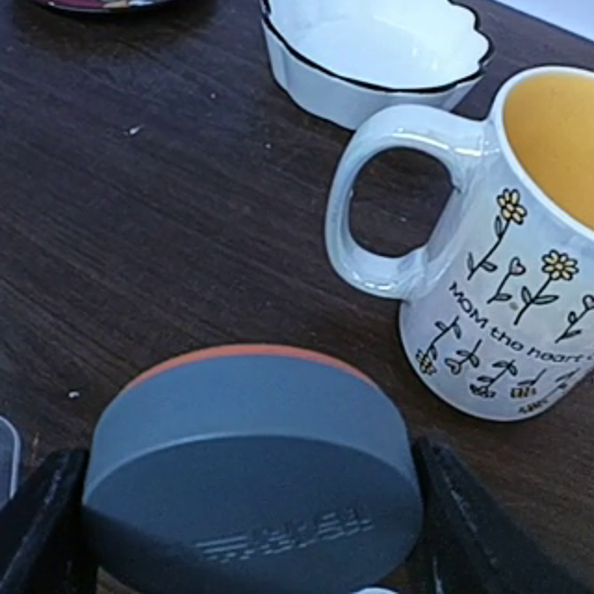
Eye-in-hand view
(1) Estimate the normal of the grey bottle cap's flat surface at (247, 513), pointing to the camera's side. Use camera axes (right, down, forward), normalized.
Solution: (0.10, 0.49, -0.87)
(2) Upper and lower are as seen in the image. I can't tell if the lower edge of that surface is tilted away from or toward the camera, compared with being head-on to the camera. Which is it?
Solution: away
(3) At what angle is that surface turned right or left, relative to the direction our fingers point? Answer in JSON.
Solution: {"direction": "right", "degrees": 2}
